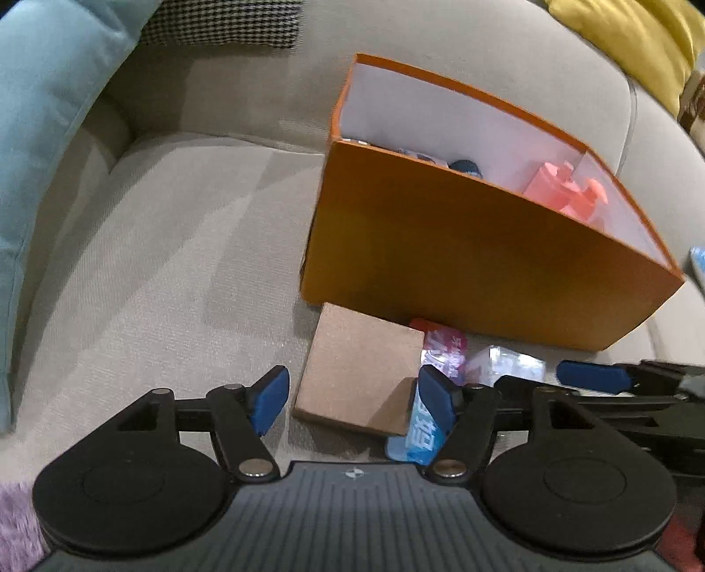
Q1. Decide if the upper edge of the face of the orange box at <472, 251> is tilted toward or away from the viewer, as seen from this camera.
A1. Toward

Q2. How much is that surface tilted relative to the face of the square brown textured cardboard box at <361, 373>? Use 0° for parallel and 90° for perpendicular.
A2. 80°

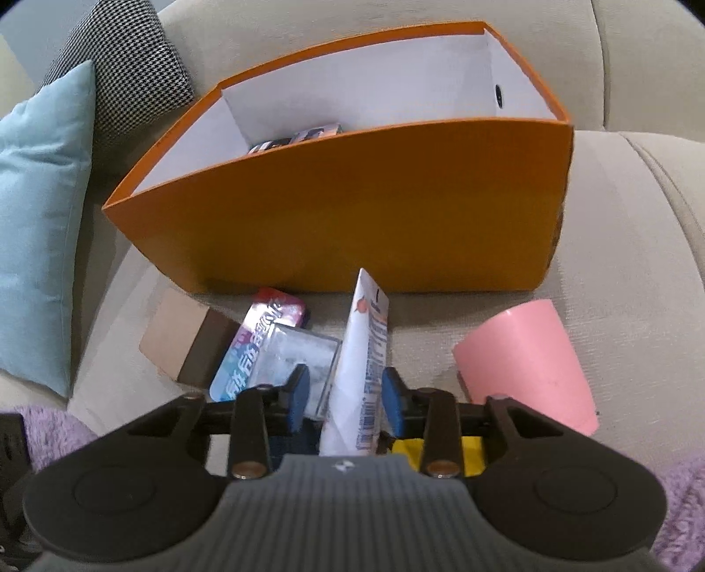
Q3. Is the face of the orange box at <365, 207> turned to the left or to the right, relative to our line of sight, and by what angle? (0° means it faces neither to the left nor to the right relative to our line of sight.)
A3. Left by 11°

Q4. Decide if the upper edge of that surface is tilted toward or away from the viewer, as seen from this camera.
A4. Toward

